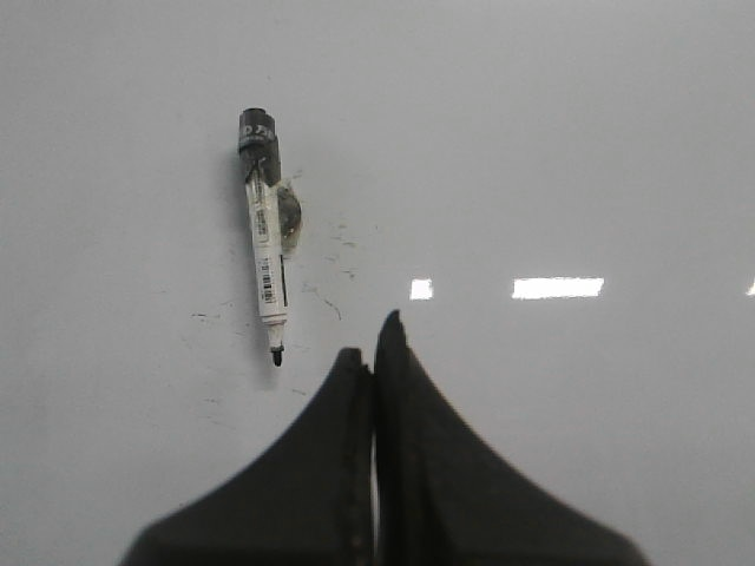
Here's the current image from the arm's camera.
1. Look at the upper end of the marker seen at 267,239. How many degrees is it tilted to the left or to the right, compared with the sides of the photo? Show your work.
Ends: upper 256,108; lower 278,366
Result: Left by 5 deg
